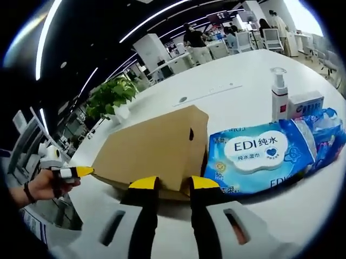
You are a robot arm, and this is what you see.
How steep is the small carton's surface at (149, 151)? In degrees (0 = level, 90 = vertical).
4 degrees
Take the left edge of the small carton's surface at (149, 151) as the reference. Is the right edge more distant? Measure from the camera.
no
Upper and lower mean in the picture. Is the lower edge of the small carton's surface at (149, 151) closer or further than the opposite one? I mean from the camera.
closer
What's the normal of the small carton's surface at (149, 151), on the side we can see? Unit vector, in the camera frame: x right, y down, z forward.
x=-0.49, y=-0.64, z=-0.60
